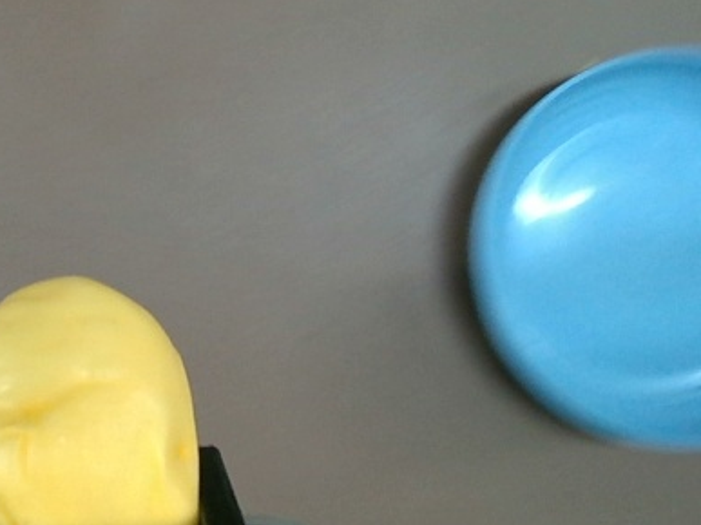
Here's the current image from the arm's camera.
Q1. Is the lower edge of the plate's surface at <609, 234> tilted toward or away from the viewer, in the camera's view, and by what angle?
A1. Toward by 2°

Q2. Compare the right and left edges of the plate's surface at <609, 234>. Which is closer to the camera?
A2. Left

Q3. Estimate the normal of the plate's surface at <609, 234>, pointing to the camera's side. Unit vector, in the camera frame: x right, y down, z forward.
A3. [0.29, 0.01, -0.96]

